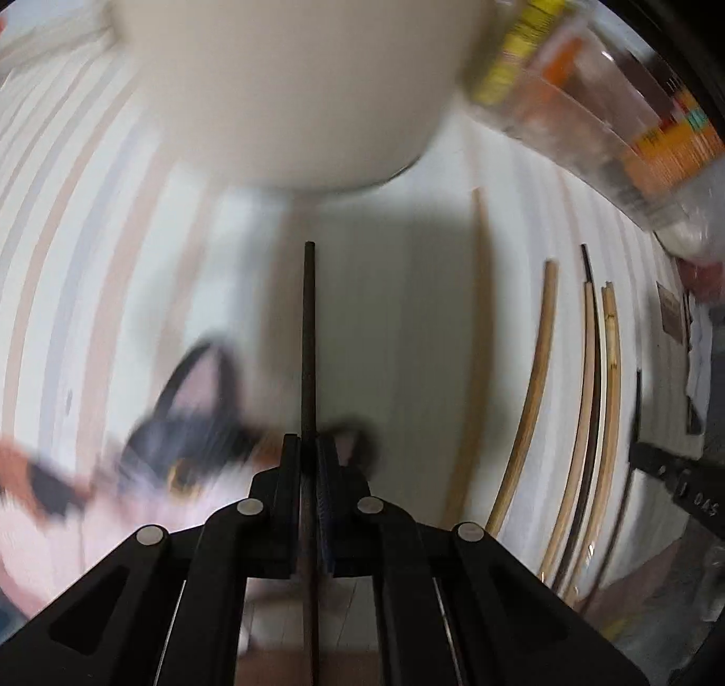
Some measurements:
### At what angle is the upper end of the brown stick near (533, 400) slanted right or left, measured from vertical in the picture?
Right by 13 deg

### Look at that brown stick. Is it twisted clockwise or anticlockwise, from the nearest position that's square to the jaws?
Clockwise

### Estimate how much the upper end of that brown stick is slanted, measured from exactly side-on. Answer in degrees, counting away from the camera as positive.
13

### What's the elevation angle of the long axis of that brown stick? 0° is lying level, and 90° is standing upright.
0 deg

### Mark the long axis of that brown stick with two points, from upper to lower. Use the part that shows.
(550, 259) and (488, 534)

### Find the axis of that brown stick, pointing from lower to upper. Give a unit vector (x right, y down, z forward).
(0.31, -0.93, 0.22)

